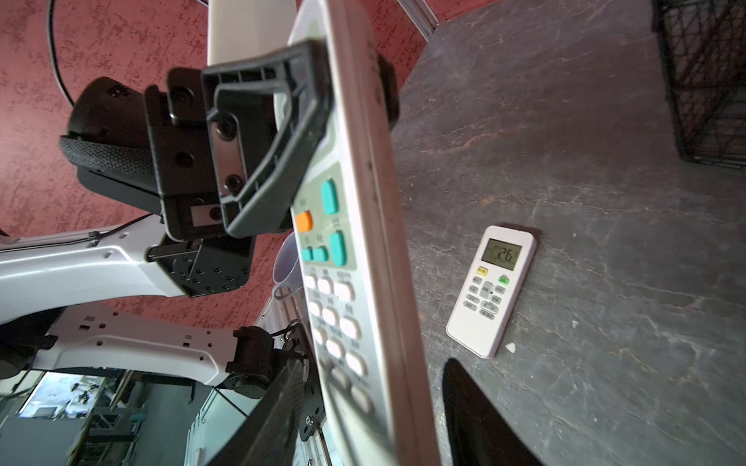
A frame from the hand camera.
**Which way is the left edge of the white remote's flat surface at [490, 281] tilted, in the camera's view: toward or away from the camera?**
Away.

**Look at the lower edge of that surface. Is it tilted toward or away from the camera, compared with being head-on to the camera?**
Toward.

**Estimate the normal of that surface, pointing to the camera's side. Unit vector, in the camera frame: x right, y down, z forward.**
(-0.71, -0.40, -0.58)

